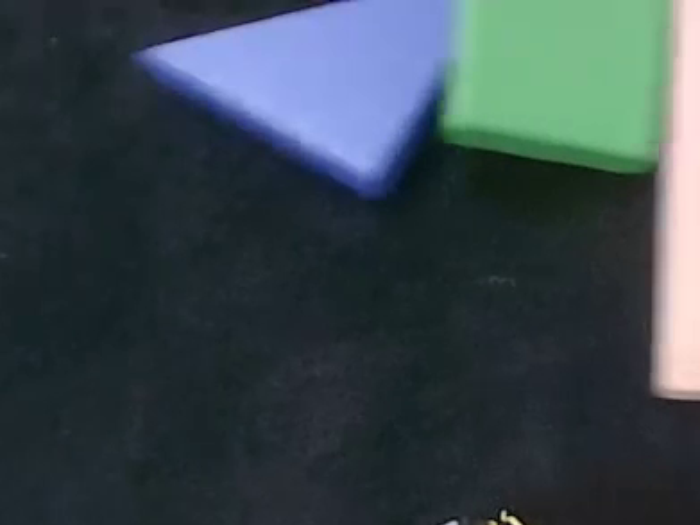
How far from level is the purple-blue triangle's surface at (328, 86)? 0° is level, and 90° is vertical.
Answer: 4 degrees
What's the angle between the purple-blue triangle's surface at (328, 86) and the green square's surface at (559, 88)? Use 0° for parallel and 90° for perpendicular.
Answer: 6 degrees
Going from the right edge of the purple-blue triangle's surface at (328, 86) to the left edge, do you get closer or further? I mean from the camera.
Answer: further
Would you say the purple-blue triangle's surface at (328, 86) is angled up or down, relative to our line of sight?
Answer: up
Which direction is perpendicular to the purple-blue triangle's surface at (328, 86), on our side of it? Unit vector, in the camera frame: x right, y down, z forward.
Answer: x=-0.19, y=-0.33, z=-0.93
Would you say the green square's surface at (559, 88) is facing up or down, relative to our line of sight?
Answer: up
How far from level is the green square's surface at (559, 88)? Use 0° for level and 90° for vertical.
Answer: 6 degrees
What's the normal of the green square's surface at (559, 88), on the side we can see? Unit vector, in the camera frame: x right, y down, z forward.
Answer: x=-0.11, y=-0.27, z=-0.96
